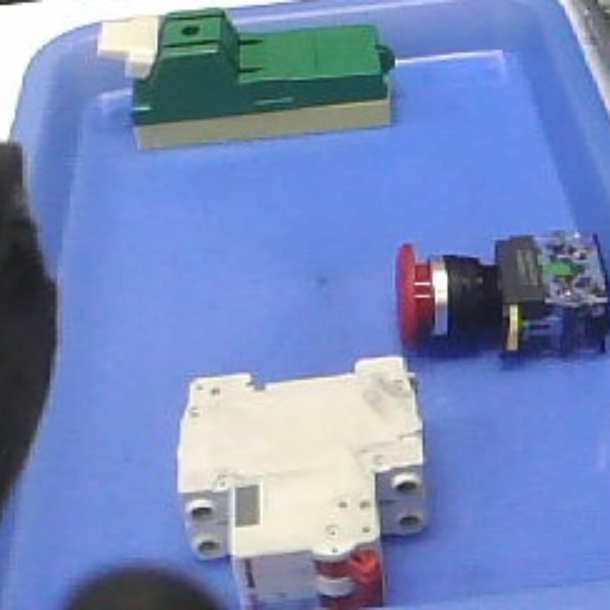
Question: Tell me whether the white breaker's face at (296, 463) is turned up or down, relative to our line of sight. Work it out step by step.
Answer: Normal (right, down, forward): x=-0.09, y=-0.66, z=-0.75
Result: up

